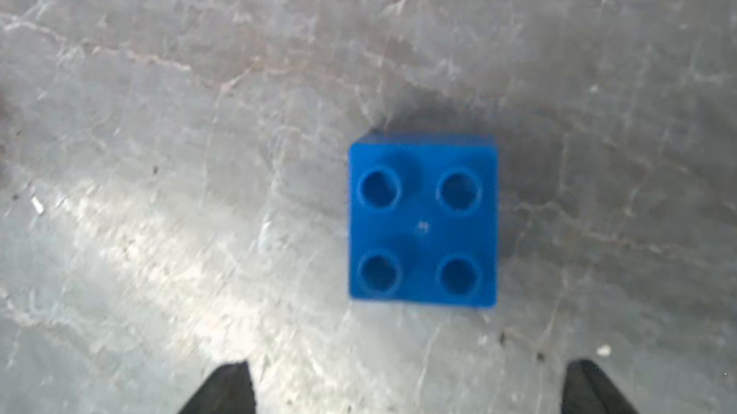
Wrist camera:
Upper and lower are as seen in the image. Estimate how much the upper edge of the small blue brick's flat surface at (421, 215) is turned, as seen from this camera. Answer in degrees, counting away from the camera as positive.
-12
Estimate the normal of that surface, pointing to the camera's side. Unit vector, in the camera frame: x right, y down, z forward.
[-0.20, 0.20, -0.96]
